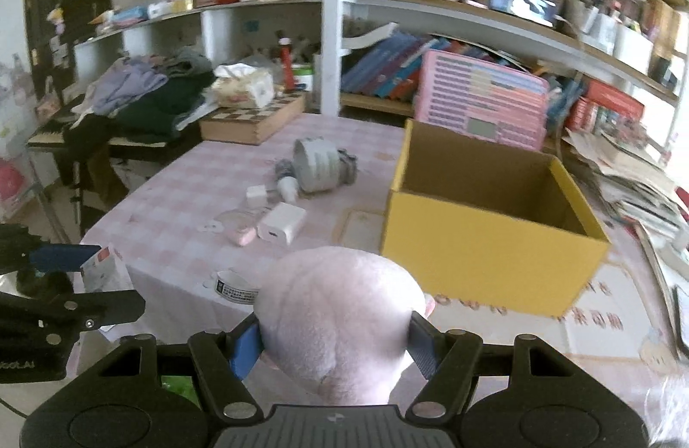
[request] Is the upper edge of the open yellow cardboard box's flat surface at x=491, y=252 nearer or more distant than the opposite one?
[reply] nearer
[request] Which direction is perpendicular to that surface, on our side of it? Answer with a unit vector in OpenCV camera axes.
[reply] x=-0.24, y=0.60, z=-0.77
